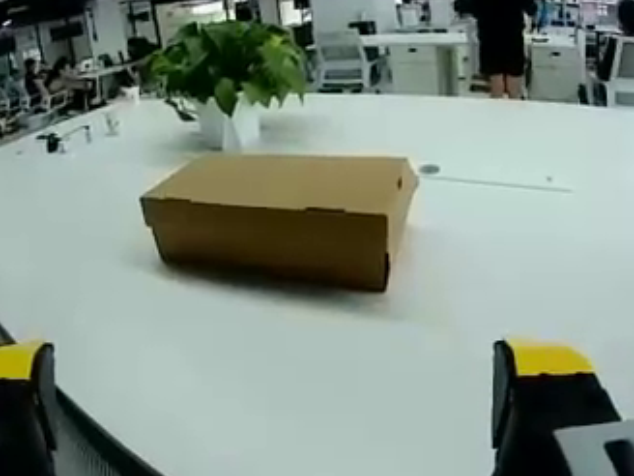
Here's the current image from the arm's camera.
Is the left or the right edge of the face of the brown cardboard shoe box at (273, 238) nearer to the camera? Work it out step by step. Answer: Normal (right, down, forward): x=-0.31, y=0.51, z=-0.80
Result: The right edge
